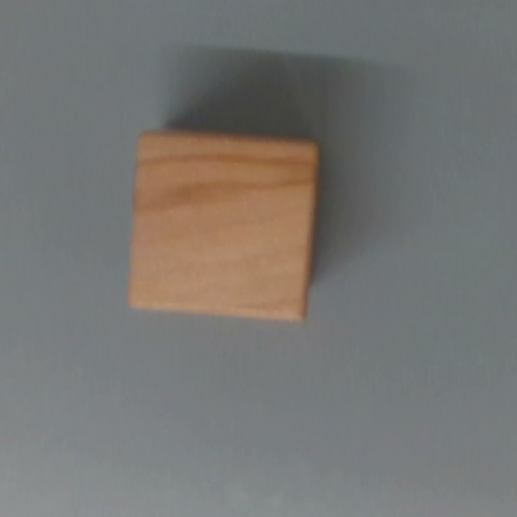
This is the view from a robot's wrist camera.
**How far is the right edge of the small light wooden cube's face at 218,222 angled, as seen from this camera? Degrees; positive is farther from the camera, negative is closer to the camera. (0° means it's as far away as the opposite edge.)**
-6

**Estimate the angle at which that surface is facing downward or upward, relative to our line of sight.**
down by 6°

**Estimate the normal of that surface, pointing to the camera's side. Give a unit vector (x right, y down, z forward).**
(-0.08, 0.13, -0.99)

